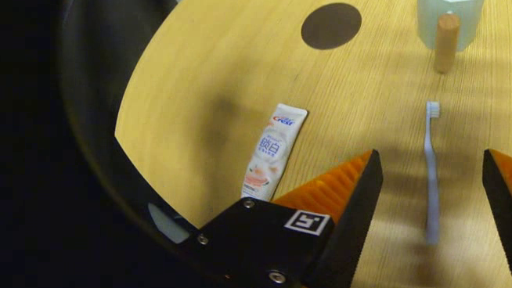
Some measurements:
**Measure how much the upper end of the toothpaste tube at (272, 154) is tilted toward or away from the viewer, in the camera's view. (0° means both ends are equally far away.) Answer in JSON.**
{"direction": "away", "degrees": 3}

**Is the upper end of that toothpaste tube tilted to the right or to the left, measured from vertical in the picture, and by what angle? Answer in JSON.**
{"direction": "right", "degrees": 22}

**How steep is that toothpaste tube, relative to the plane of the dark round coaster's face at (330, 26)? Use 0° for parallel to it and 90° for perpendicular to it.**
6 degrees

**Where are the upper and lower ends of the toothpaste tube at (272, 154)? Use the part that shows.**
(295, 104) and (255, 203)

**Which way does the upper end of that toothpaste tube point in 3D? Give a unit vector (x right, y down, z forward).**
(0.42, -0.90, 0.06)

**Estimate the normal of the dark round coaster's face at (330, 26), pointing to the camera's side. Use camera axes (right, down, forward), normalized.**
(-0.57, -0.20, -0.80)

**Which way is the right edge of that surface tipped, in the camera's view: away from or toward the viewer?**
toward

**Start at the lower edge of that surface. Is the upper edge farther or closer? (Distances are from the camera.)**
farther

